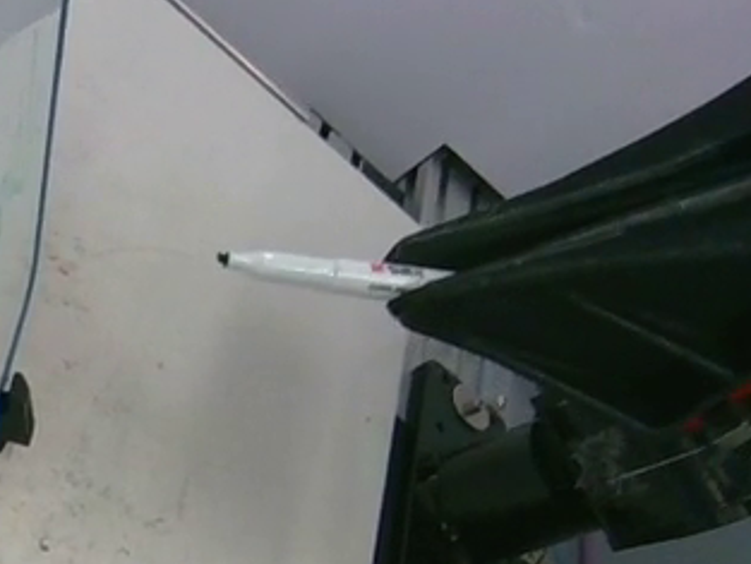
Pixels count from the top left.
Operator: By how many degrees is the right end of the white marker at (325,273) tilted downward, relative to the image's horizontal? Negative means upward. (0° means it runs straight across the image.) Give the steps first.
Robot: Ends: right (443,286); left (216,260)
Result: 7
